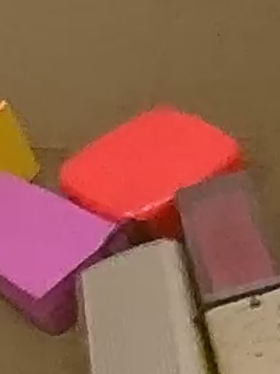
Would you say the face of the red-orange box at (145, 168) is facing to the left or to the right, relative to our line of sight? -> left
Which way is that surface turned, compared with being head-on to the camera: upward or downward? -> up
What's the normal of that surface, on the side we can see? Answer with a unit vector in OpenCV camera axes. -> [-0.31, -0.76, -0.57]
